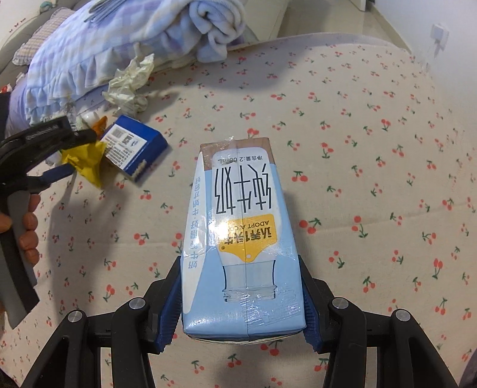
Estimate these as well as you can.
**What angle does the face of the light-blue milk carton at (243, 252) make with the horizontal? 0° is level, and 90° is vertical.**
8 deg

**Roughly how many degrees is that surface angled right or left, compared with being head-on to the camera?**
5 deg left

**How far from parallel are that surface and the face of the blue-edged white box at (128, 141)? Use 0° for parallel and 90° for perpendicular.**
7 deg

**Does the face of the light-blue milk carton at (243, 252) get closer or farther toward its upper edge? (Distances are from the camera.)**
farther

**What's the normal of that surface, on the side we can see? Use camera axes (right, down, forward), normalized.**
(-0.10, -0.54, -0.84)

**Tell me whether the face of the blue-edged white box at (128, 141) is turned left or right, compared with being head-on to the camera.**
left

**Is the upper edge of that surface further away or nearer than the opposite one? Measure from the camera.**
further away

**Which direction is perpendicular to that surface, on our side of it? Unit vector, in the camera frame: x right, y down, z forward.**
(-0.16, -0.44, -0.88)

